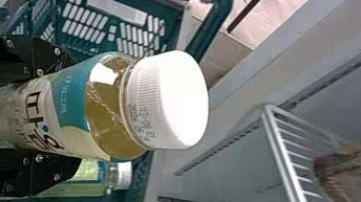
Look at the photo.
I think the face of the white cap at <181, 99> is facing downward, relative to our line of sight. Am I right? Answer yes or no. no
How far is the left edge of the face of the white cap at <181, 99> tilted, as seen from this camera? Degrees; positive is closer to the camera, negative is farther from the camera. 52
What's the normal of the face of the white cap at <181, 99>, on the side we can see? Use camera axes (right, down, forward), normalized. [0.78, -0.13, -0.61]
